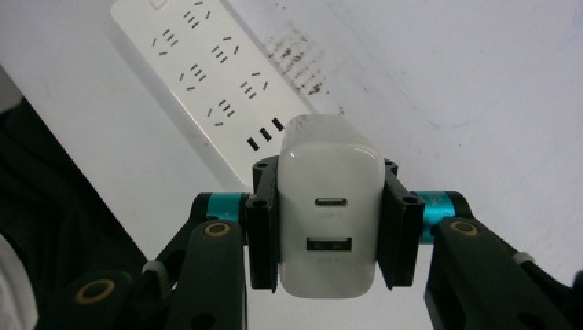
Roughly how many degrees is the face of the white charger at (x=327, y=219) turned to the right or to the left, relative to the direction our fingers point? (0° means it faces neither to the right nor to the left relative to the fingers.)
1° left

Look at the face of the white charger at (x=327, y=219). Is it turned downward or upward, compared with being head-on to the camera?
down

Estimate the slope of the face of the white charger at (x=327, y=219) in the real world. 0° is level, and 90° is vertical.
17°

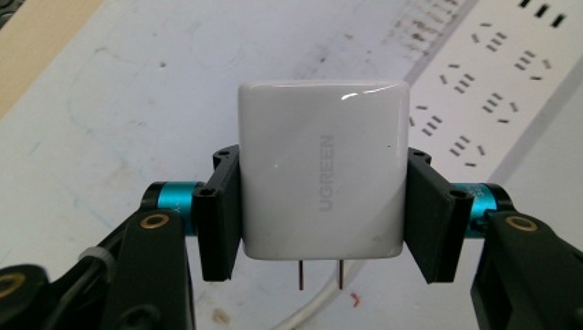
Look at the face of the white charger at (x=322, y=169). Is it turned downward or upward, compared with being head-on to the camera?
down

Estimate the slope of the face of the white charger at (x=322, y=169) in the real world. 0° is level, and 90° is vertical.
15°

